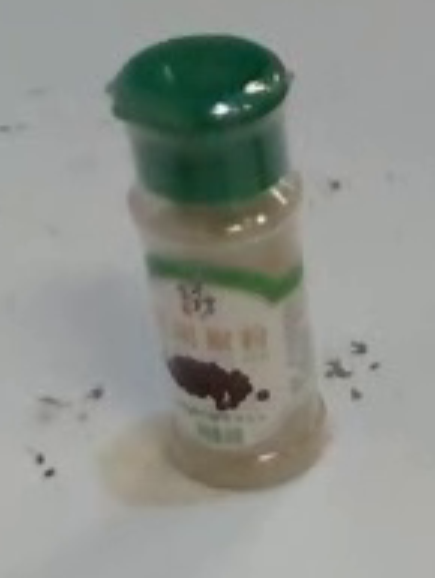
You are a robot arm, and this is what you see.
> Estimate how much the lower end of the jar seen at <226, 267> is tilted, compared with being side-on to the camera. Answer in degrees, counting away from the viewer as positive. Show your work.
Ends: lower <262, 485>; upper <188, 38>
Axis, upper to lower (right, down, forward): (0.13, 0.83, 0.54)
Result: 33
